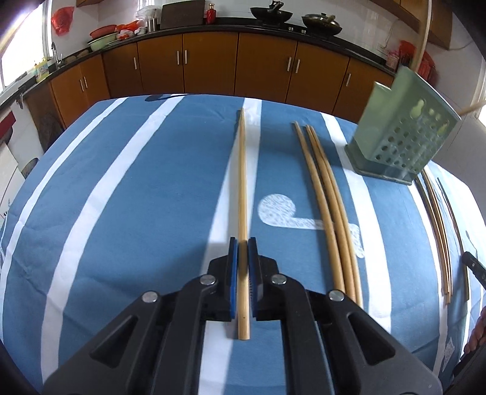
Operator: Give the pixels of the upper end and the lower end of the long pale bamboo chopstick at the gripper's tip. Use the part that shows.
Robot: (241, 108) and (243, 339)
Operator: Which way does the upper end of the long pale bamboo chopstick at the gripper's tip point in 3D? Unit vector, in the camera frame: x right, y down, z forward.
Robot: [-0.01, -0.79, 0.61]
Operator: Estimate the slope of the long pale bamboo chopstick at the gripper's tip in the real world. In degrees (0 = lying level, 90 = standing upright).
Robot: 1 degree
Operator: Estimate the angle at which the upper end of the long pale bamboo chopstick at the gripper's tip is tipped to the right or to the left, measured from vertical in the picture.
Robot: 0 degrees
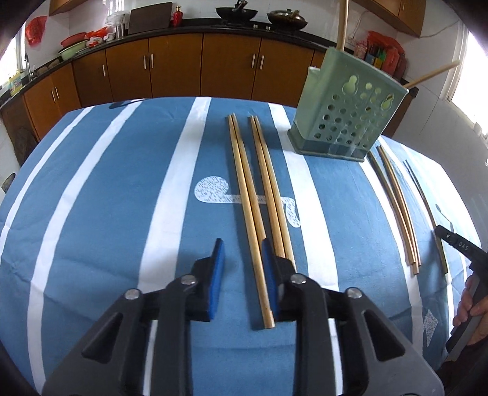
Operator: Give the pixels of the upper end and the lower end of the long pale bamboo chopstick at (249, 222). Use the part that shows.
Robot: (229, 115) and (269, 328)
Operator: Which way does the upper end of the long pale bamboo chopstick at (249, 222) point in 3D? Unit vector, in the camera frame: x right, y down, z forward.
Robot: [-0.15, -0.80, 0.59]
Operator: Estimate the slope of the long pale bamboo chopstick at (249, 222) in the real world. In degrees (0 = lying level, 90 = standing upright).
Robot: 0 degrees
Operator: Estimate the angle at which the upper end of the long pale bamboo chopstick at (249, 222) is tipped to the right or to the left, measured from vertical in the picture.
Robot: to the left by 11 degrees
